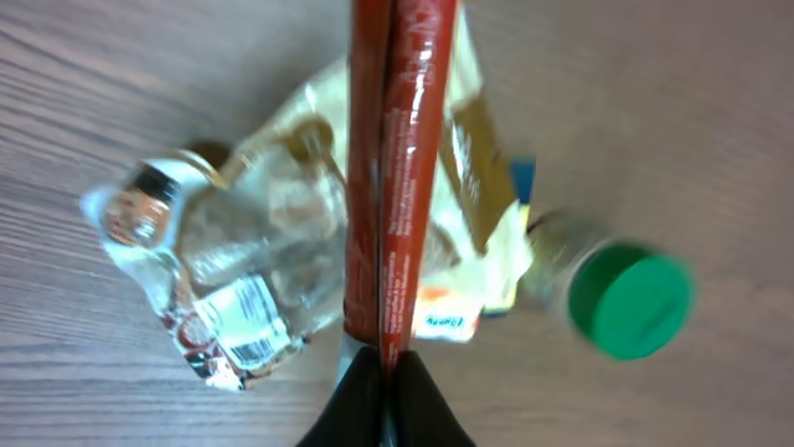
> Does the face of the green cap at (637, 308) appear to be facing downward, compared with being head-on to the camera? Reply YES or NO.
YES
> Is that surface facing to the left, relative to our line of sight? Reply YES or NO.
NO
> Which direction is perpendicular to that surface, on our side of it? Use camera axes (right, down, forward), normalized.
(0.25, 0.28, -0.93)
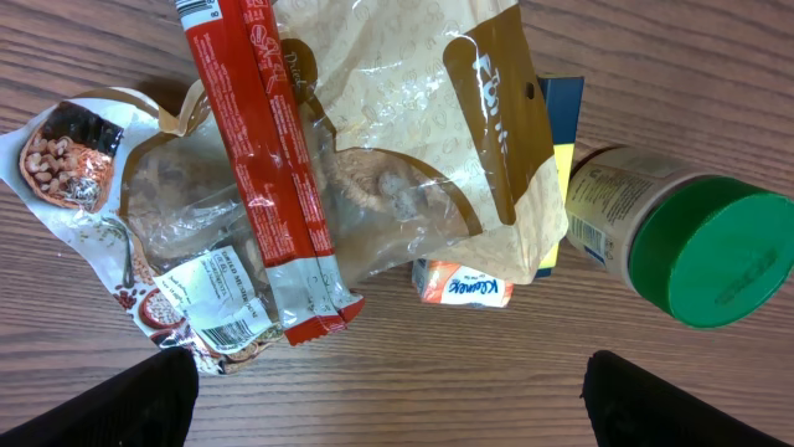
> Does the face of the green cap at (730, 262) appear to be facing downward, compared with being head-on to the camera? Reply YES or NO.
YES
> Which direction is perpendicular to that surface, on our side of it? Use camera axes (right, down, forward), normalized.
(0.20, 0.38, -0.90)
